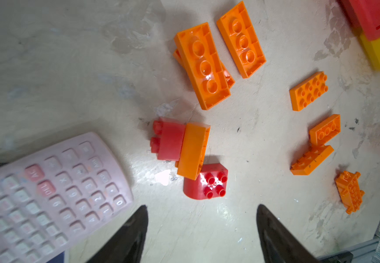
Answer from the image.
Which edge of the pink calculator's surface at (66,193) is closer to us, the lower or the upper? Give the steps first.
Normal (right, down, forward): (0.38, 0.19, -0.91)
Result: upper
